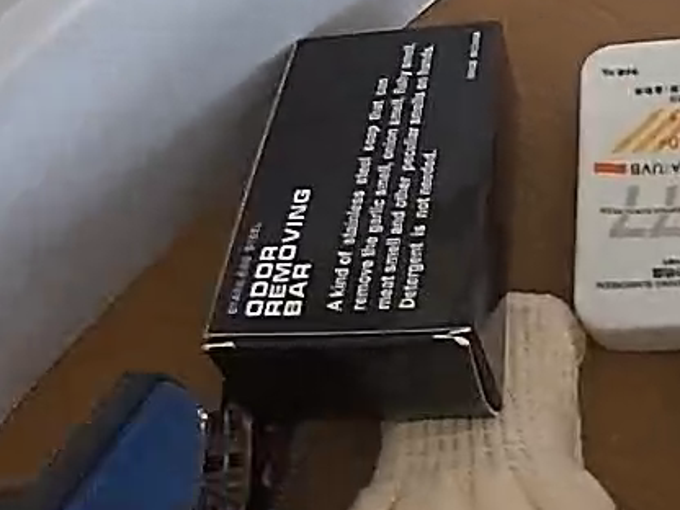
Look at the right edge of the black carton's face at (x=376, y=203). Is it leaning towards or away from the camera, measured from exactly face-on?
towards the camera
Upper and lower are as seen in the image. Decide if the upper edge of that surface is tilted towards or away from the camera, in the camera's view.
away from the camera
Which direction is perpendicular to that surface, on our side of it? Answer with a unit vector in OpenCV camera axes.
(-0.26, -0.61, -0.75)
